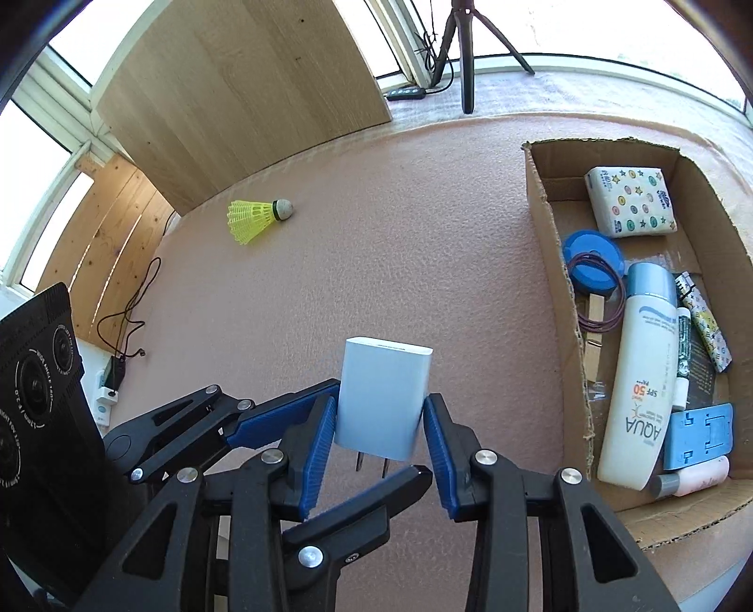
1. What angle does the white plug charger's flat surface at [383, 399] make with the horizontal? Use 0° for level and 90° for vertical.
27°.
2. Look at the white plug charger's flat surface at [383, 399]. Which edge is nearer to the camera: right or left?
Right.
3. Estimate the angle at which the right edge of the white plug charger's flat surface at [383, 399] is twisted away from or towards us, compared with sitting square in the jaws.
Towards by 12°.
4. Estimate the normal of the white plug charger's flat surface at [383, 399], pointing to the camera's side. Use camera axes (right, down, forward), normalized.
(-0.21, -0.02, -0.98)
